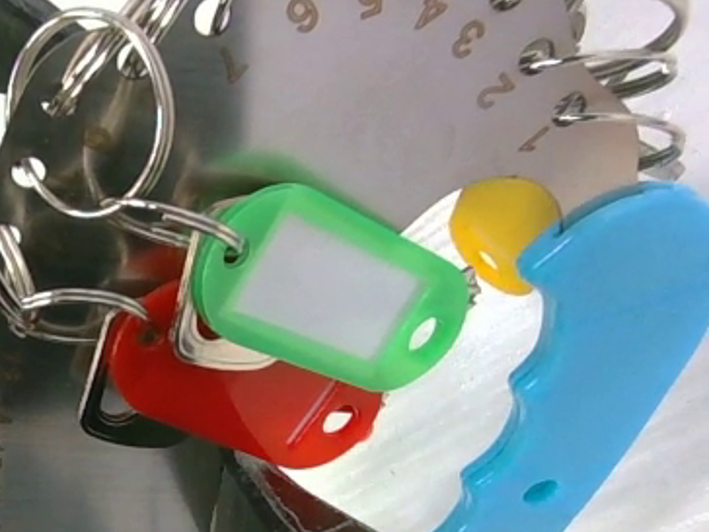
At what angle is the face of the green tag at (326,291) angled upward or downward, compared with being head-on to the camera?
downward by 17°
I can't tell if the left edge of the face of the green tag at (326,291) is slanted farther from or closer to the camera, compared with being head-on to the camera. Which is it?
closer to the camera
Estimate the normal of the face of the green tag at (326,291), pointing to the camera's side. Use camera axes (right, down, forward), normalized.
(0.48, 0.24, -0.84)
